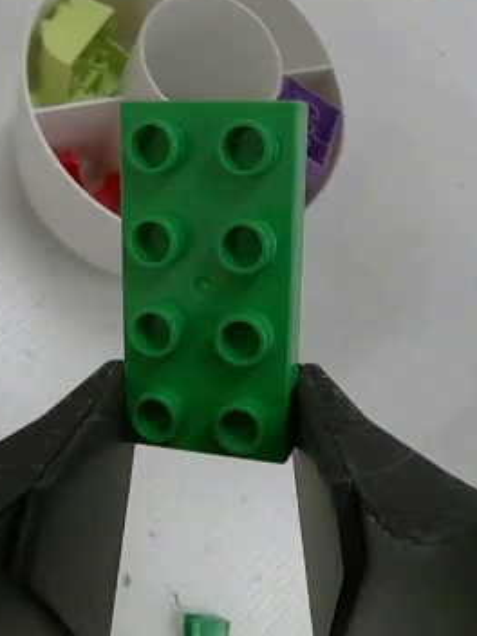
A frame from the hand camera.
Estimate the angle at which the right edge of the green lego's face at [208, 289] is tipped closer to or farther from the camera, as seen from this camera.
closer by 13°

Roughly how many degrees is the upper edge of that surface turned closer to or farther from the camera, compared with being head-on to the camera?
closer by 9°

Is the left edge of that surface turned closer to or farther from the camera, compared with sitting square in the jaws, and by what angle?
farther by 10°

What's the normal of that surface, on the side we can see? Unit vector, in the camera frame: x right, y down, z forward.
(-0.17, 0.20, -0.96)

